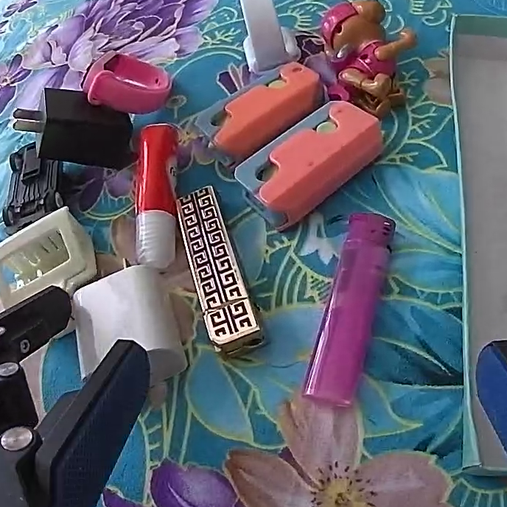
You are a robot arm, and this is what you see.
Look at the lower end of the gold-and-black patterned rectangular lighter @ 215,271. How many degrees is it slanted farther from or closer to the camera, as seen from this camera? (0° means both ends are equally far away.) closer by 35°
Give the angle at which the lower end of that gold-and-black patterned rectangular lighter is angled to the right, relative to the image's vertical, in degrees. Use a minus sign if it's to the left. 17
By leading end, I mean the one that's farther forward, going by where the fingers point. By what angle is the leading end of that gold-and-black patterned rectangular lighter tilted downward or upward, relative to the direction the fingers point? up by 37°
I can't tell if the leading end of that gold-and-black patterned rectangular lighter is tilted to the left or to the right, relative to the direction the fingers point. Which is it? left
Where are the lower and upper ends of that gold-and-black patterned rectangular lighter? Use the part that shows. 241,352 and 191,190
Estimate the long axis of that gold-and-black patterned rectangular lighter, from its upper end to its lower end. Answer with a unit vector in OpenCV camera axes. (0.29, 0.77, -0.57)
